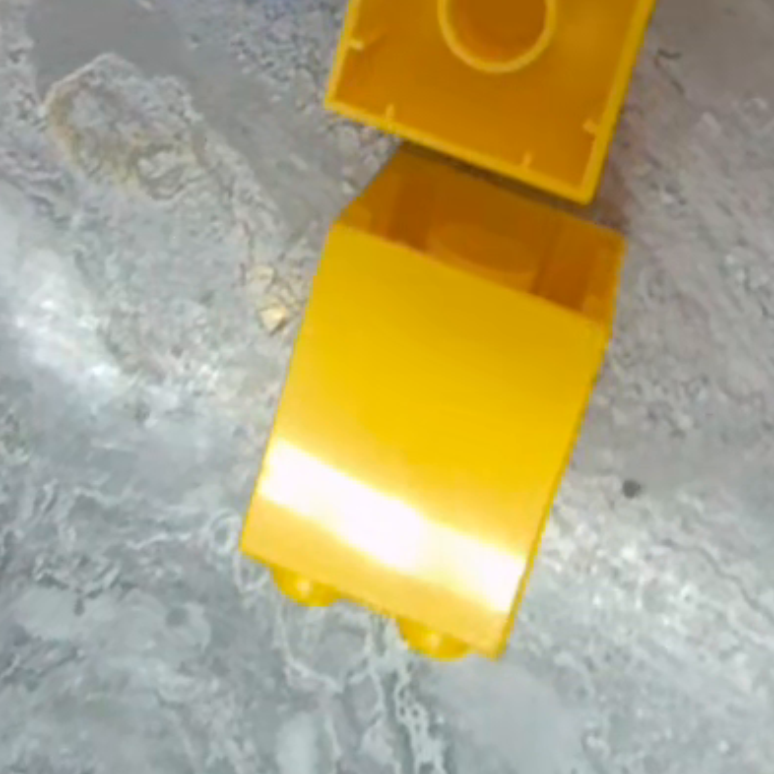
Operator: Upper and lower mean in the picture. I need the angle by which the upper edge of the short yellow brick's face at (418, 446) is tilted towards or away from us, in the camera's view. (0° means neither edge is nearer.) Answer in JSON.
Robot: {"direction": "towards", "degrees": 25}
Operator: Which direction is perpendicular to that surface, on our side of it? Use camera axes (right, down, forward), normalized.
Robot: (-0.22, 0.38, -0.90)
